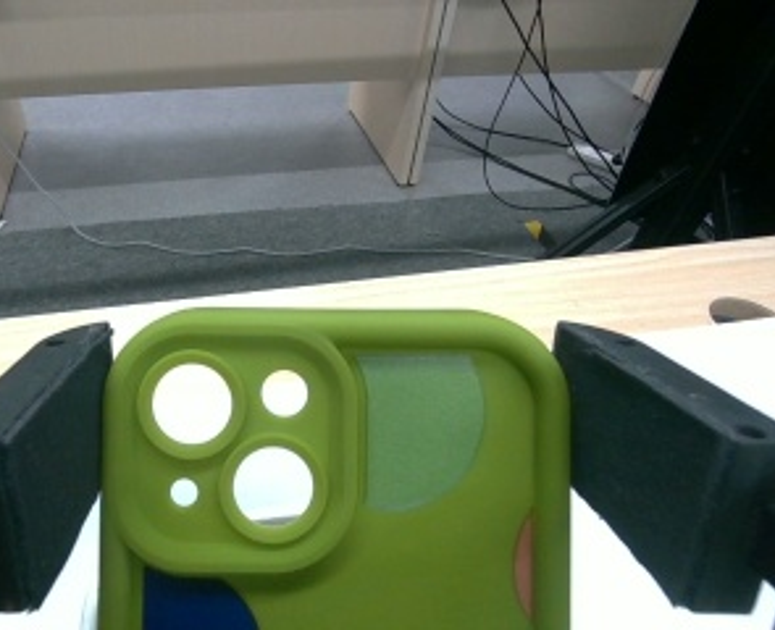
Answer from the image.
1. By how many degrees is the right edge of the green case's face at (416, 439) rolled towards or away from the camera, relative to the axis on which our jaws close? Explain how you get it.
Normal (right, down, forward): x=0.21, y=-0.03, z=-0.98
Line between the fingertips: x=0.98, y=0.00, z=0.18
Result: 2 degrees away
